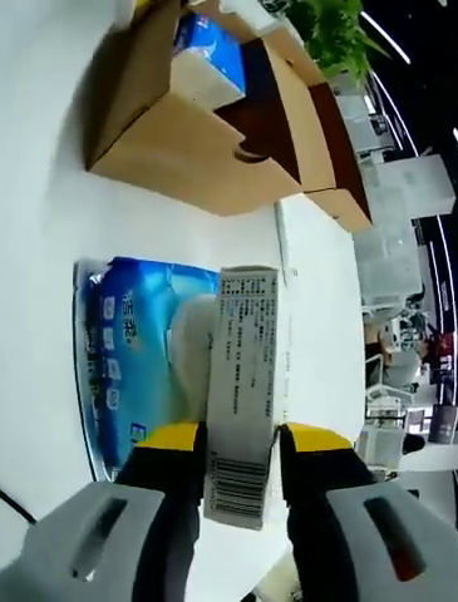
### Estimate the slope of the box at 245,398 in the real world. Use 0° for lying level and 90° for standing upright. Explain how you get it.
Ends: upper 254,267; lower 232,527
Axis, lower to upper (right, down, forward): (0.08, -0.97, 0.23)
Up: (0.78, -0.11, -0.62)
Result: 1 degree.

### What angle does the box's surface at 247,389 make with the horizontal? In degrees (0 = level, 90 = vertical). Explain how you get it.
Normal (right, down, forward): (-0.09, -0.24, -0.97)
Up: (0.78, -0.11, -0.62)
Result: 56 degrees.

